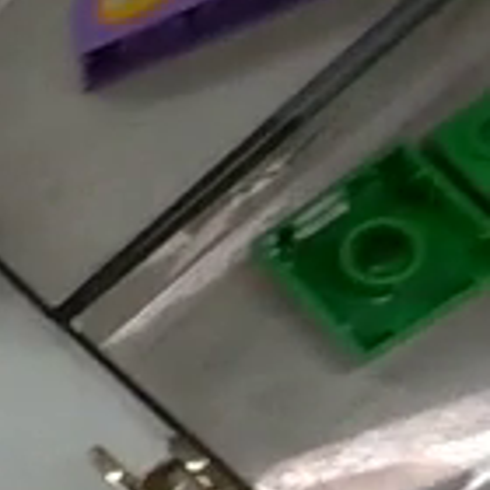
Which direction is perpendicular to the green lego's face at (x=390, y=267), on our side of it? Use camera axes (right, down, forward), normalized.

(0.03, -0.15, -0.99)

